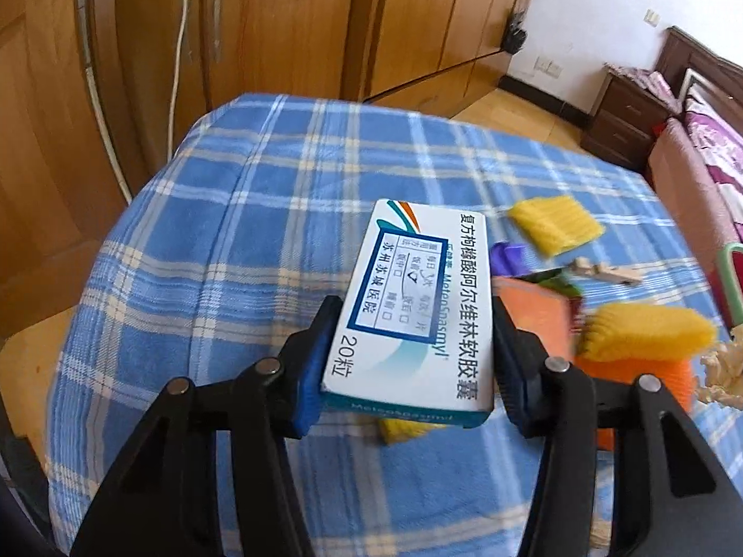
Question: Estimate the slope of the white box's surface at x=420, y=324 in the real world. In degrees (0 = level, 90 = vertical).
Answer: 9°.

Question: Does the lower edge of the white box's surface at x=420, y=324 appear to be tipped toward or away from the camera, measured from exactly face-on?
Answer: Toward the camera.

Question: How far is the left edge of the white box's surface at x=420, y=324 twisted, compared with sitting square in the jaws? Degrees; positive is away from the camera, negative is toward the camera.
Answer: -4

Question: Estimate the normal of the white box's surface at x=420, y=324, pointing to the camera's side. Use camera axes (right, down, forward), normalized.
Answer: x=-0.01, y=-0.64, z=-0.77

